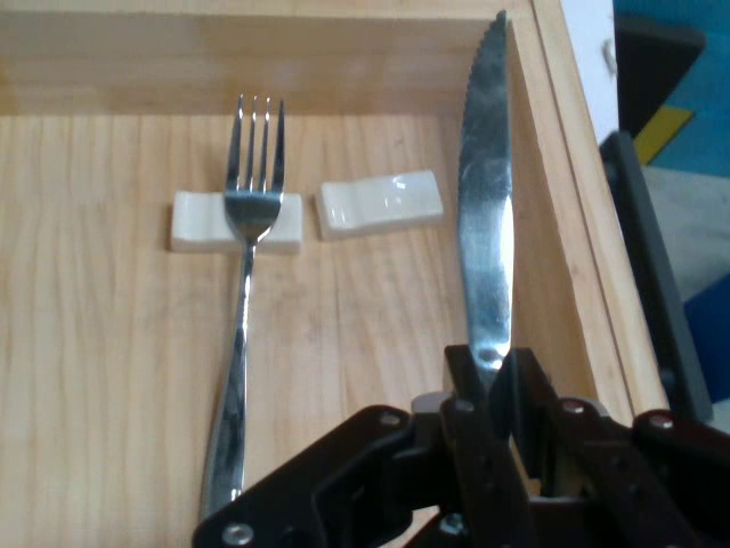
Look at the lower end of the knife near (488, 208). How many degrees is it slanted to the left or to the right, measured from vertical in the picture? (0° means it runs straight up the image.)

0°.

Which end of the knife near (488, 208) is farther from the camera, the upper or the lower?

The upper end.

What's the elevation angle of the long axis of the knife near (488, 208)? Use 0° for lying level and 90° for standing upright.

18°.

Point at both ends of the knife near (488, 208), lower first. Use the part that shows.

(489, 393) and (488, 12)

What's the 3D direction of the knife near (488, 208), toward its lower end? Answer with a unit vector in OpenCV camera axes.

x=-0.01, y=1.00, z=-0.08

